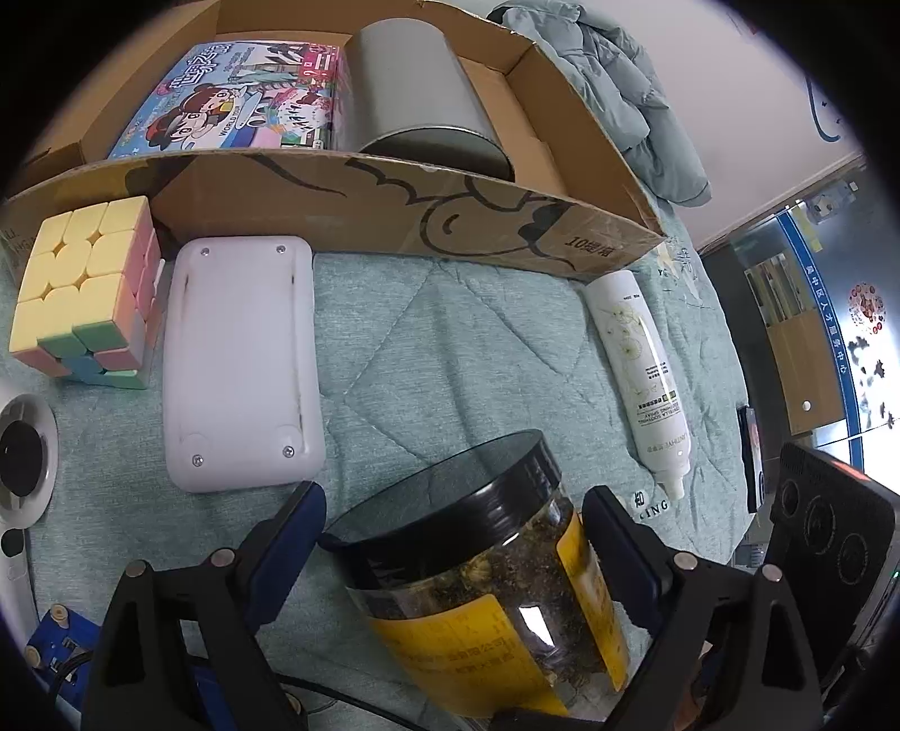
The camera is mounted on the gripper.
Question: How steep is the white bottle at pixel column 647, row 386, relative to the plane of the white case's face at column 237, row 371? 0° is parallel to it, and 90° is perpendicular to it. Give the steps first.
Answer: Ends: upper column 603, row 276; lower column 677, row 500
Axis, lower to upper (right, down, forward): [-0.31, -0.93, 0.19]
Other normal: [0.46, -0.28, -0.84]
Result: 3 degrees.

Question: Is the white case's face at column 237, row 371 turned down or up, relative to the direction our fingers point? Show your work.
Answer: Normal (right, down, forward): [0.46, -0.28, -0.84]
Fingers: [-0.01, -0.20, 0.98]
Result: Up.

